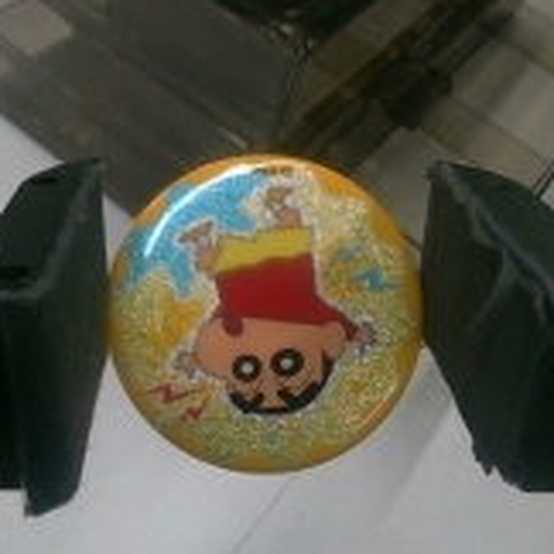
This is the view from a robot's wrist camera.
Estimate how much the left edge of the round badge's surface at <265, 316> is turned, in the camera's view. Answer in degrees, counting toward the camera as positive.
4
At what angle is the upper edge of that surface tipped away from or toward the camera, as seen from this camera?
0 degrees.
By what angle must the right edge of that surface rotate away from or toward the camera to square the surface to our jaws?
Turn it toward the camera by 1 degree.
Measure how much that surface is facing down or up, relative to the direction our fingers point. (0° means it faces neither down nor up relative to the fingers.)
Up by 20 degrees.
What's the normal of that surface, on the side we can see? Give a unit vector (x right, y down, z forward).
(0.09, -0.06, -0.99)
